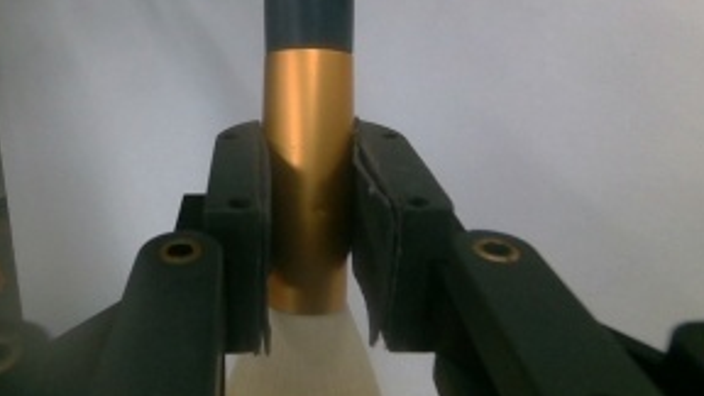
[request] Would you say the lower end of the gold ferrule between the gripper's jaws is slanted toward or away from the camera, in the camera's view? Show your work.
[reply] Ends: lower 316,314; upper 306,49
Axis, upper to lower (right, down, forward): (0.02, 0.98, 0.18)
Result: away
